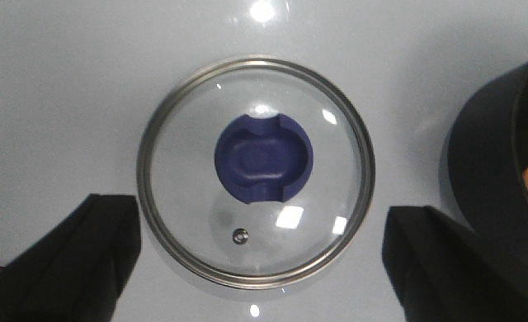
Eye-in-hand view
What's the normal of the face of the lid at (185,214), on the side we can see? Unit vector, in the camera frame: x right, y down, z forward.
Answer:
(0.07, -0.14, -0.99)
